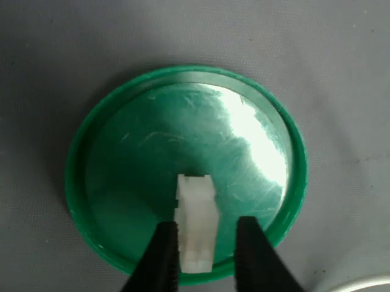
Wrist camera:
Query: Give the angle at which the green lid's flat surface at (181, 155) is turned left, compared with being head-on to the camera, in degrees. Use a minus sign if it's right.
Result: -2
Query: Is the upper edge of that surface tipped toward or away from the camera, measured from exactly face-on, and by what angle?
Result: toward by 22°
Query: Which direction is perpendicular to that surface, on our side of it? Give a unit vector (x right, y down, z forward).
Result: [0.07, 0.34, -0.94]
